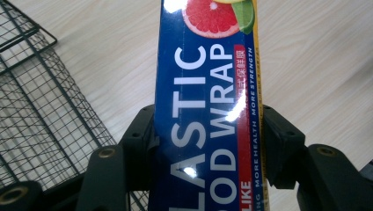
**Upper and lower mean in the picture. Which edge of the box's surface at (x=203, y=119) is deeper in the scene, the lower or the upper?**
upper

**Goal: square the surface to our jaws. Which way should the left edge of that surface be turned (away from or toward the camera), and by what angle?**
turn it 7° toward the camera

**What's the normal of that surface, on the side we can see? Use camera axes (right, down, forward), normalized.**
[-0.11, -0.25, -0.96]

